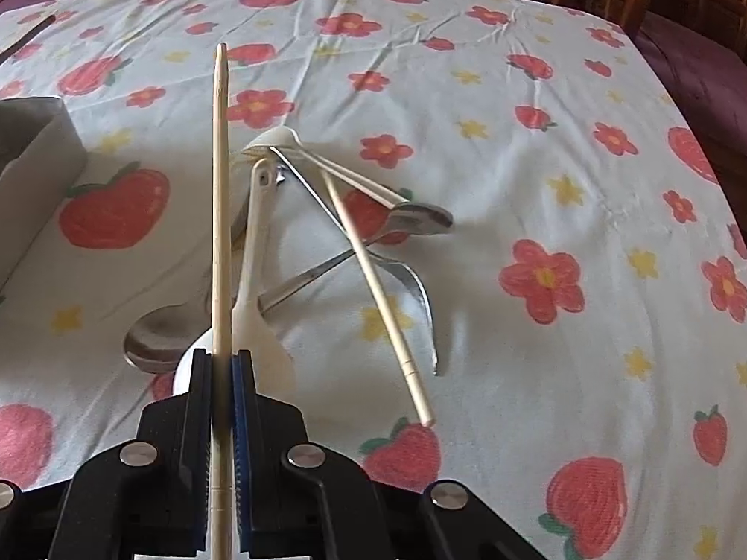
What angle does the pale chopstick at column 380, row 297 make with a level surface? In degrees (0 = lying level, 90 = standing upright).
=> 2°
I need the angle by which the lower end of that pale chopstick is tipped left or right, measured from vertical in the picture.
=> right by 23°
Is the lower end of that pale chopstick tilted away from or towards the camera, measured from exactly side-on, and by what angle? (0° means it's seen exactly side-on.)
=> towards the camera by 30°
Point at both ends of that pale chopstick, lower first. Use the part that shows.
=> column 430, row 426 and column 323, row 171
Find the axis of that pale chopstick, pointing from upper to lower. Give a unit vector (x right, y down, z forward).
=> [0.35, 0.79, -0.49]
